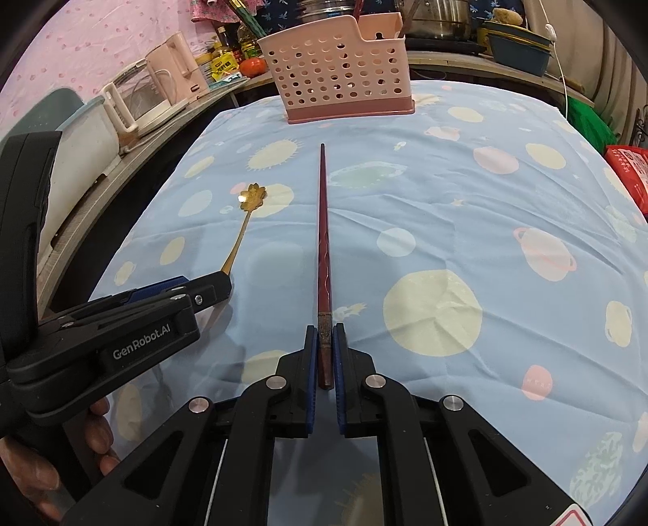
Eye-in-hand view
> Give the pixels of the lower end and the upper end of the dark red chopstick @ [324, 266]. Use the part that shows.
[326, 389] and [322, 143]
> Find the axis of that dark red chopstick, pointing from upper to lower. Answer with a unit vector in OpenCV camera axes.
x=0.01, y=0.78, z=-0.63
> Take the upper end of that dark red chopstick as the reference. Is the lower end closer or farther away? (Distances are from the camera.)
closer
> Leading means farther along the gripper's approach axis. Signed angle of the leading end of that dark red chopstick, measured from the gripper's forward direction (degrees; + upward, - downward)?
39
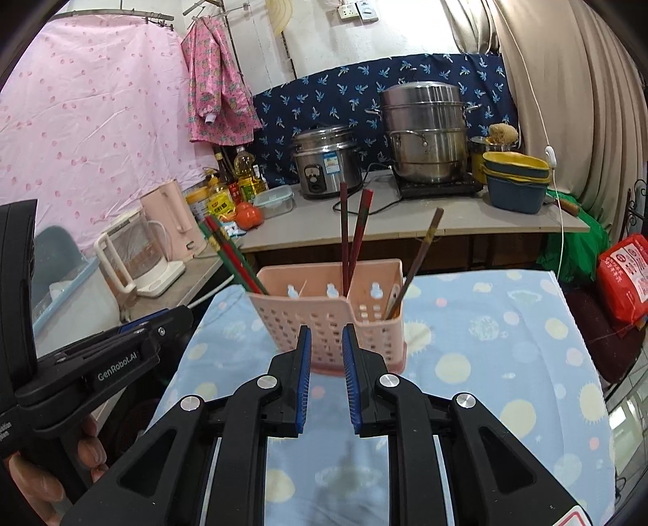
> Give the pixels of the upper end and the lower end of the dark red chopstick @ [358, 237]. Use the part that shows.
[368, 189] and [347, 286]
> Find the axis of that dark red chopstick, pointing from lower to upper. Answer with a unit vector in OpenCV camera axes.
x=0.17, y=-0.94, z=-0.31
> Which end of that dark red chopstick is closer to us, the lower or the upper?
upper
